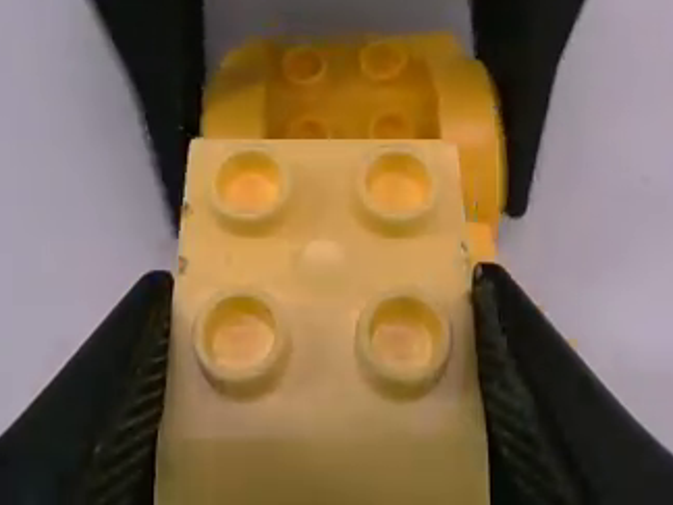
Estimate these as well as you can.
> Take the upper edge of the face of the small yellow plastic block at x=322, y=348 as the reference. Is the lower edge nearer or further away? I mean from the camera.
nearer
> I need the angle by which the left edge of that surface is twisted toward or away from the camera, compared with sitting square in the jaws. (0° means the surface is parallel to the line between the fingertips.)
2 degrees toward the camera
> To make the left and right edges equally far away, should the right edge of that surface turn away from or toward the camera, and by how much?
turn it 2 degrees toward the camera
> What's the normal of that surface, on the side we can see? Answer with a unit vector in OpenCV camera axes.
(0.04, -0.35, -0.94)
